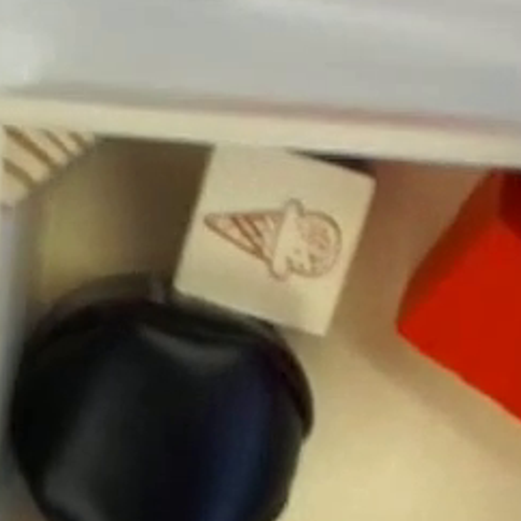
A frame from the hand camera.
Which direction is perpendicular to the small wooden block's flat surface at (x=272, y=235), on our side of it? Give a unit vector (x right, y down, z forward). x=0.20, y=0.39, z=-0.90
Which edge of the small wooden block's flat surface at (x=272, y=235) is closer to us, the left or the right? left
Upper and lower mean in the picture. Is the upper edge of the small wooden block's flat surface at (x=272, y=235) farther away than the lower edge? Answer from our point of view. no
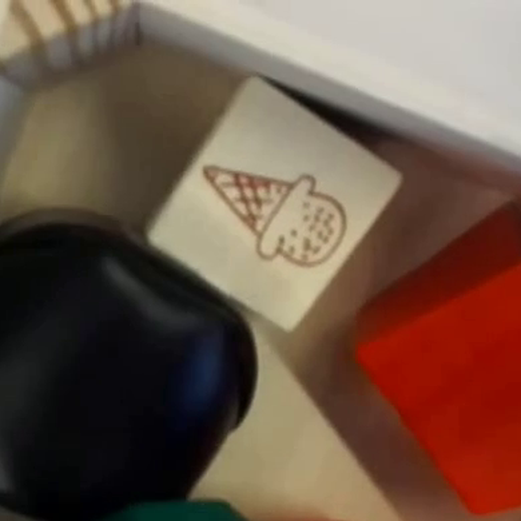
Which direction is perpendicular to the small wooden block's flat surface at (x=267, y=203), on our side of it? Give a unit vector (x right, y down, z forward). x=0.13, y=0.13, z=-0.98
